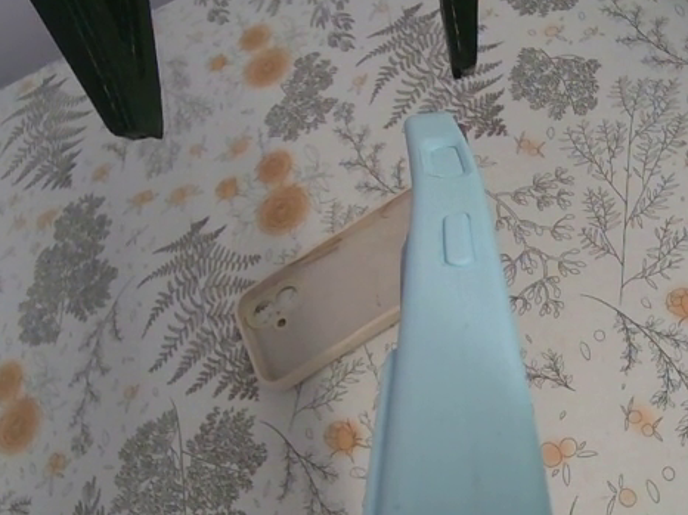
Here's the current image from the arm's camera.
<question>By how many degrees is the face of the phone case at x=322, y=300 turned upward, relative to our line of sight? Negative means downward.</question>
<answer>27</answer>
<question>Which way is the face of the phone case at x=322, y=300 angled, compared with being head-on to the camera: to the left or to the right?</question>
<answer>left</answer>
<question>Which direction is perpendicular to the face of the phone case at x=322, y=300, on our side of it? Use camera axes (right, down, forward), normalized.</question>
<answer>x=-0.43, y=-0.46, z=-0.78</answer>
